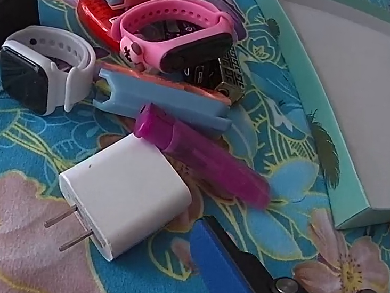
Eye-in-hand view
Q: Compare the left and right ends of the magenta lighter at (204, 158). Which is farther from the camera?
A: right
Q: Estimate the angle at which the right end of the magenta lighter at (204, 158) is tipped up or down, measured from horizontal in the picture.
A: down by 35°
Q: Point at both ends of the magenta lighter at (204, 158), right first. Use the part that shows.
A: (268, 204) and (138, 113)
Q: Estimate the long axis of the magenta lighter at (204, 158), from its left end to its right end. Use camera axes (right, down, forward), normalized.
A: [0.73, 0.50, 0.48]
